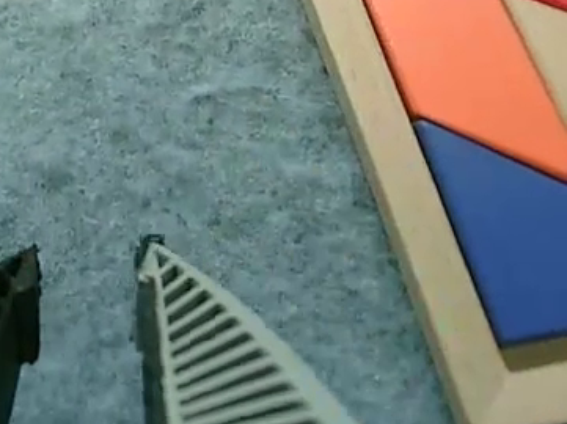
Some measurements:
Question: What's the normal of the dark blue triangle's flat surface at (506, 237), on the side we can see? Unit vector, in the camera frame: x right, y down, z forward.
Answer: x=0.05, y=-0.25, z=-0.97

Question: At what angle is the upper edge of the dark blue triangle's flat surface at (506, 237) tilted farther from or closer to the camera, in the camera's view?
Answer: Farther by 14 degrees

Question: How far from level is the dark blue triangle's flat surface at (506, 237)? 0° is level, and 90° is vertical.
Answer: 2 degrees

